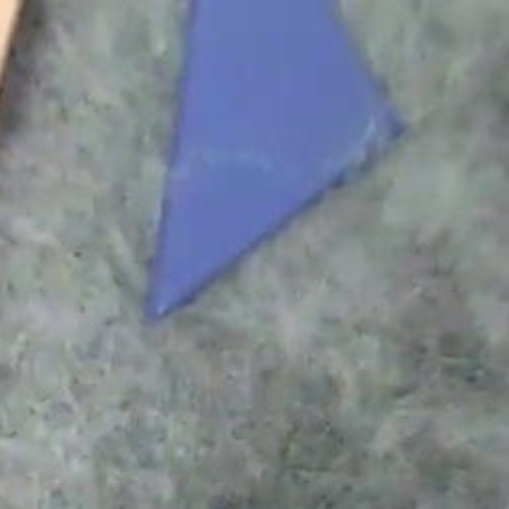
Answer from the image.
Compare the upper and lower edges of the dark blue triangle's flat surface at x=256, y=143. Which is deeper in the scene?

Upper.

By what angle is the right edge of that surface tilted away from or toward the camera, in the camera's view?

16° away.

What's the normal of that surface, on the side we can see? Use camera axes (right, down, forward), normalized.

(0.28, -0.09, -0.96)

